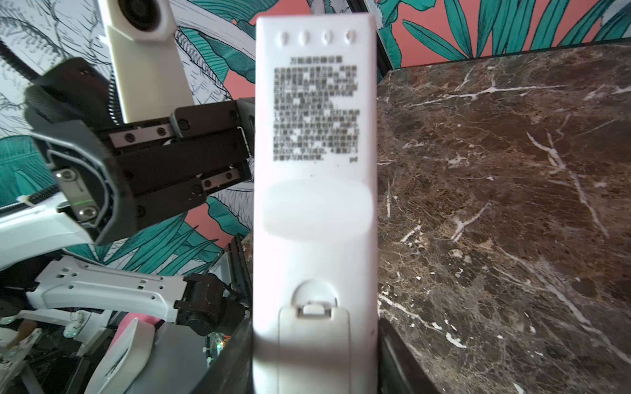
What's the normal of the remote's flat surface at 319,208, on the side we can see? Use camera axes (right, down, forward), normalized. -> [-0.02, -0.04, -1.00]
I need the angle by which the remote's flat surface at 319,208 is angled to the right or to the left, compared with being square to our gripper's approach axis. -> 3 degrees left
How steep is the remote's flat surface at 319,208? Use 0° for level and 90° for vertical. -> 54 degrees
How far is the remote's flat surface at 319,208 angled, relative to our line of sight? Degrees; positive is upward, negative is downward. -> 0
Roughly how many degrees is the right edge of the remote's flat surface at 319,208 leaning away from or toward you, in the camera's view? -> 0 degrees
